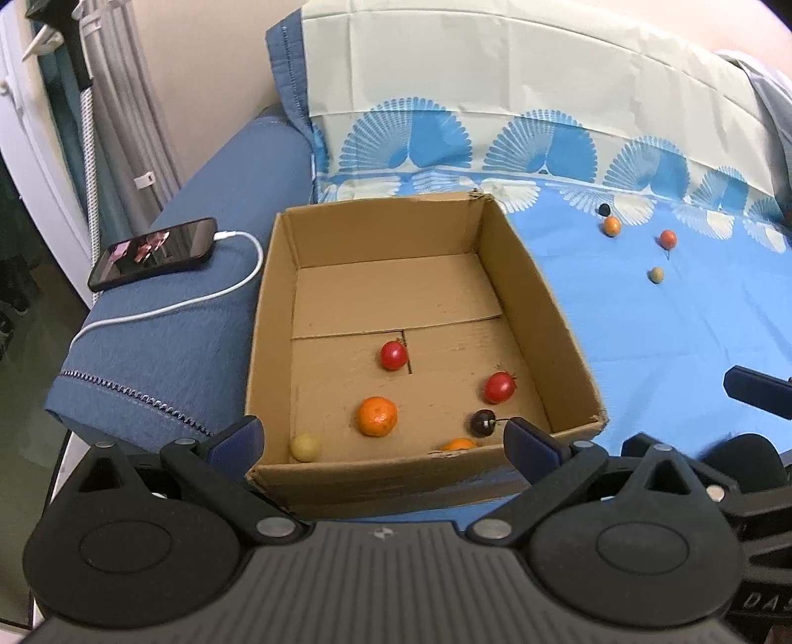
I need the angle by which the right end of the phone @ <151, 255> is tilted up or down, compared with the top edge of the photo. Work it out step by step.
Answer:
Ends: right <219, 237>; left <85, 276>
Result: up by 16 degrees
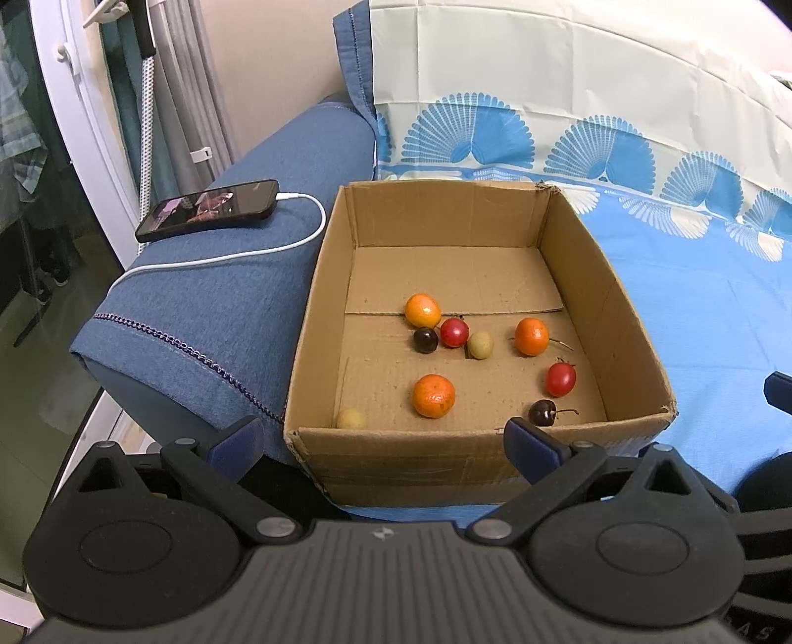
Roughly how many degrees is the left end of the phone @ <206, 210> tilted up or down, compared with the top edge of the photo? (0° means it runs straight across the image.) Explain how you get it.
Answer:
Ends: left <134, 228>; right <280, 197>
Result: down by 12 degrees
